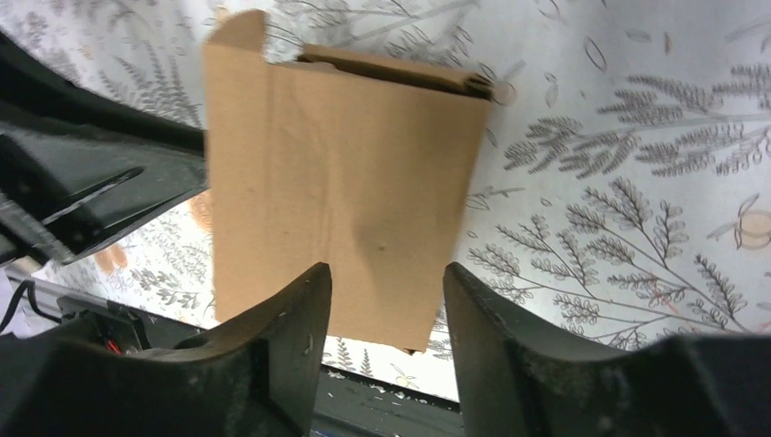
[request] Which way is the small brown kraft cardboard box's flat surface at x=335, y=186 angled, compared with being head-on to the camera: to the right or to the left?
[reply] Left.
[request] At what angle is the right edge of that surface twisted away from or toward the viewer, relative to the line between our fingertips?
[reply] Toward by 4 degrees.
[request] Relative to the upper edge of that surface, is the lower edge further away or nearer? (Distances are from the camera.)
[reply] Further away.
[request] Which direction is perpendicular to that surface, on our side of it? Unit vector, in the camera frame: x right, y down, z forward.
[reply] [-0.09, 0.41, -0.91]
